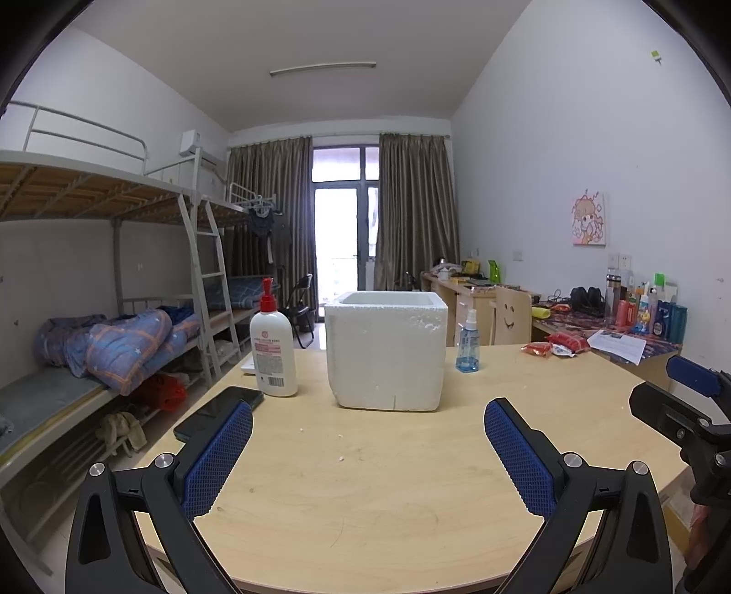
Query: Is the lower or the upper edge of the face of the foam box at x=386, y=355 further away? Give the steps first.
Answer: Normal (right, down, forward): (-0.13, 0.14, -0.98)
Result: The lower edge
